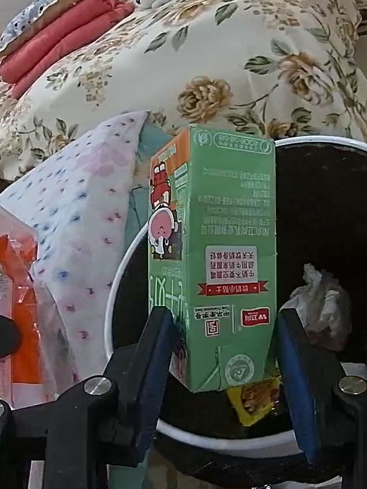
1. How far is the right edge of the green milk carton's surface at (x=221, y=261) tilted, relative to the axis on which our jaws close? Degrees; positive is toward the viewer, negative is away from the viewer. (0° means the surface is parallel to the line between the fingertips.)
-18
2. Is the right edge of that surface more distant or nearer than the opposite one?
more distant
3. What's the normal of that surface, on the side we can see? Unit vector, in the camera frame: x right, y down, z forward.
x=0.21, y=-0.03, z=-0.98
